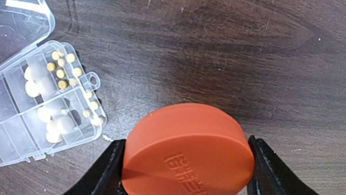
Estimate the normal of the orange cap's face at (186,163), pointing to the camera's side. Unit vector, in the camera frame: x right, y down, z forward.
(0.04, 0.48, -0.88)
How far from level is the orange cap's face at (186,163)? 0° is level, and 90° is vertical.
13 deg
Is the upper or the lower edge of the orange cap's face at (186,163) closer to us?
Upper
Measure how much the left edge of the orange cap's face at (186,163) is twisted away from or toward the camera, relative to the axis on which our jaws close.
Toward by 5 deg
